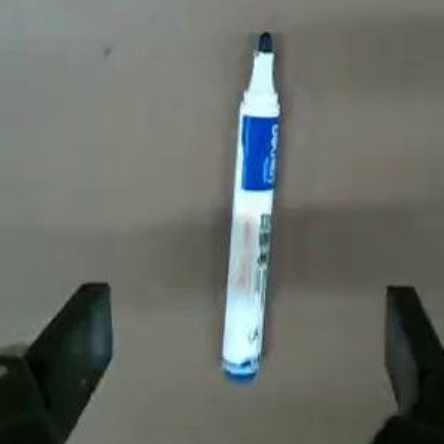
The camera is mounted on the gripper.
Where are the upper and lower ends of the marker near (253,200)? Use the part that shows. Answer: (264,33) and (240,382)
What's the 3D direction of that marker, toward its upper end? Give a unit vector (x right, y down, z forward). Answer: x=0.05, y=-0.95, z=-0.31
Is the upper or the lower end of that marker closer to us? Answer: Upper
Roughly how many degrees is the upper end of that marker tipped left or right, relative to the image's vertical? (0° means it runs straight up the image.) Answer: Right by 4°
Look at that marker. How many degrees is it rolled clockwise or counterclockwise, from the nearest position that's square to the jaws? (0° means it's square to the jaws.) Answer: Clockwise by 5°
